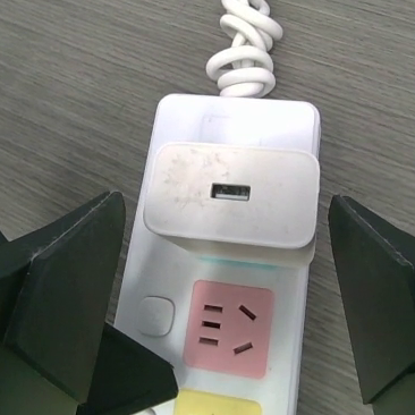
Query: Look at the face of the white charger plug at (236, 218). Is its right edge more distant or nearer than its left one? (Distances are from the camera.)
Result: Nearer
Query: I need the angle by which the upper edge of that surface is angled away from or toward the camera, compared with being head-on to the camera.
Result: Away from the camera by 8°
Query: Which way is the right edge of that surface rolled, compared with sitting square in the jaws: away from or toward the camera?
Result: Toward the camera
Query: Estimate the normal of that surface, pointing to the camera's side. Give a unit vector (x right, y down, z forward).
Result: [-0.22, -0.16, -0.96]
